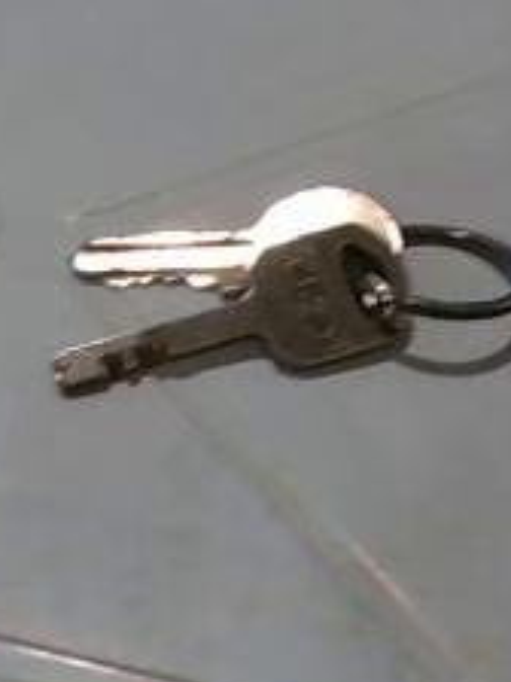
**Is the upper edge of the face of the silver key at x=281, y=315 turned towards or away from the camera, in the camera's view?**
Away.

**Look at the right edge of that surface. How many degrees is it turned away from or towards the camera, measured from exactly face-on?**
Away by 4°.

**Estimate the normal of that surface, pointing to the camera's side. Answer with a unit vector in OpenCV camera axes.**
[0.04, -0.49, -0.87]

